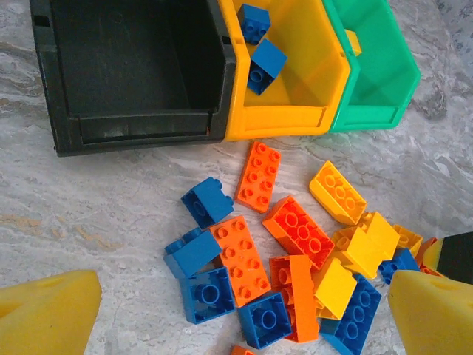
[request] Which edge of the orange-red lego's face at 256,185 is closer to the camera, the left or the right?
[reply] Left.
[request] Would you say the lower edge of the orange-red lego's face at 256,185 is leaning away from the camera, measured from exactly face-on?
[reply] No.
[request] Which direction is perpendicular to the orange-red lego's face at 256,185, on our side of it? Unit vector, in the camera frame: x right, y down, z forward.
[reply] (0.41, -0.30, -0.86)
